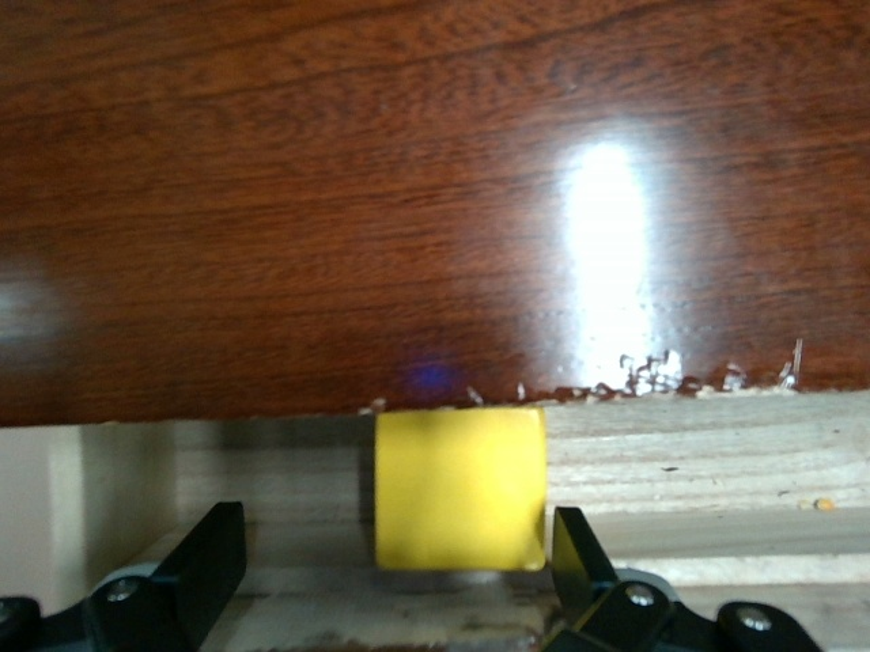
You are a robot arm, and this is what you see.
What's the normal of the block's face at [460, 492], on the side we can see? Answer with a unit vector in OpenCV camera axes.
x=-0.03, y=-0.07, z=-1.00
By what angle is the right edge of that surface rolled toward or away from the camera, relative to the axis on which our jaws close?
2° toward
